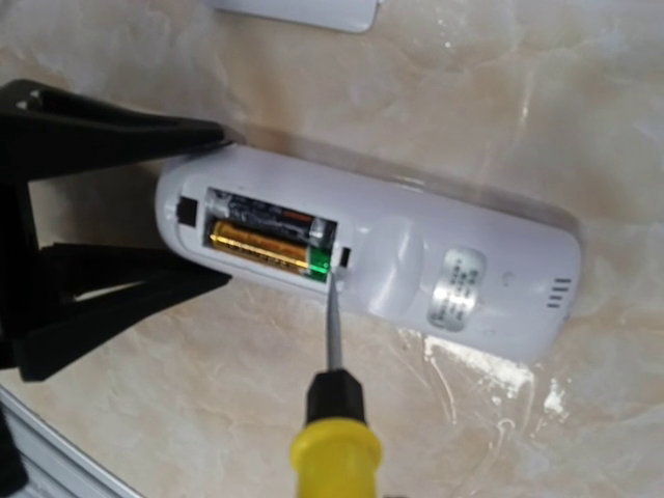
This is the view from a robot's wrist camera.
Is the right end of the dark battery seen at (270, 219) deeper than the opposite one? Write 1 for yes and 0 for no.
0
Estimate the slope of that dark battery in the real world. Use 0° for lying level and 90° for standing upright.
0°
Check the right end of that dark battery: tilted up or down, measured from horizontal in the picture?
Down
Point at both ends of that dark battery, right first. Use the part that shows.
(333, 238) and (206, 200)
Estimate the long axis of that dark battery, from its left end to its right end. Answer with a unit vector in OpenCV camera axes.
x=0.93, y=0.28, z=-0.23
